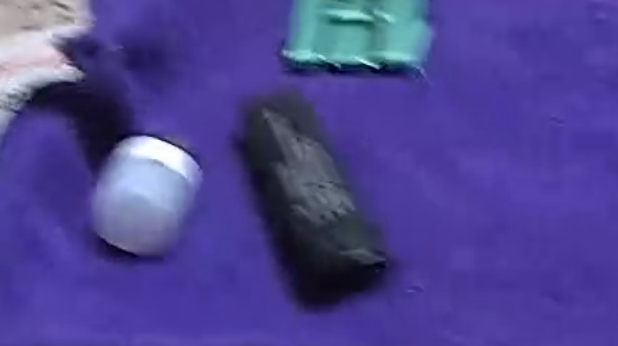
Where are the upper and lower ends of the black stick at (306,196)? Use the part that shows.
(268,92) and (346,299)

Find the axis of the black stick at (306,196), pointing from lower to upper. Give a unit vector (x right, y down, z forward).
x=-0.25, y=-0.62, z=0.75

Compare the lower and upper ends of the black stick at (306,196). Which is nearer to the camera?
The lower end.

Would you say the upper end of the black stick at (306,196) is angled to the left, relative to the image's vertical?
Yes.

